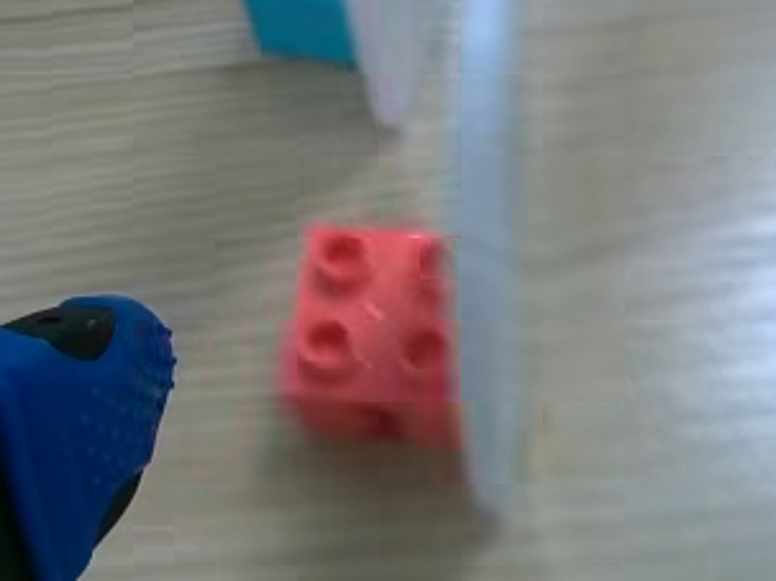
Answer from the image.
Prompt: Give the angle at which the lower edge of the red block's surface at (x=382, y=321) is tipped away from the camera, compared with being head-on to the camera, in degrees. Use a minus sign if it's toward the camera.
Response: -22

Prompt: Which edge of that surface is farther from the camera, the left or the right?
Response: left

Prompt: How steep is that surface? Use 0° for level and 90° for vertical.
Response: 3 deg

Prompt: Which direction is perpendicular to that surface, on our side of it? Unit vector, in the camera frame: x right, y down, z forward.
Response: (-0.18, -0.40, -0.90)

